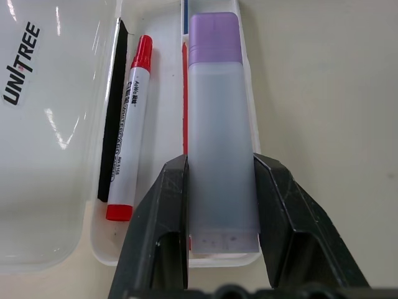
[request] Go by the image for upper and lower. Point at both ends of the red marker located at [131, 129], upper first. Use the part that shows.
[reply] [145, 35] and [118, 220]
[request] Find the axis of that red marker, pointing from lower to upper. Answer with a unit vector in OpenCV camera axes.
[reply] x=0.03, y=-0.93, z=0.38
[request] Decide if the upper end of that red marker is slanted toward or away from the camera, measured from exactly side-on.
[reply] Away.
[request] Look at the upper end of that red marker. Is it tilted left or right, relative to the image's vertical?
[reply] Right.
